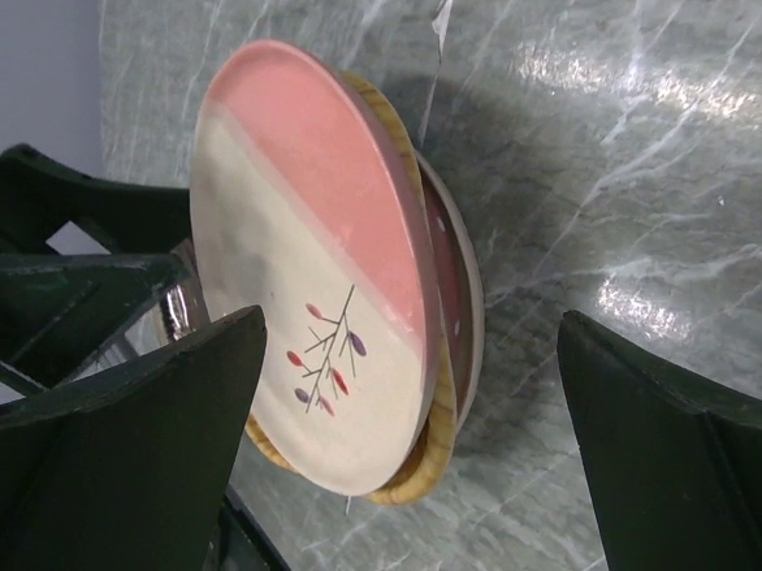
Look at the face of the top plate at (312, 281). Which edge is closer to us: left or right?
right

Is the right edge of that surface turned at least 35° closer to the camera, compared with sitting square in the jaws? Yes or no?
yes

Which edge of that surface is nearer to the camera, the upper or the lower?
upper

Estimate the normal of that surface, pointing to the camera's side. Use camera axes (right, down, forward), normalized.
[-0.78, 0.23, -0.58]

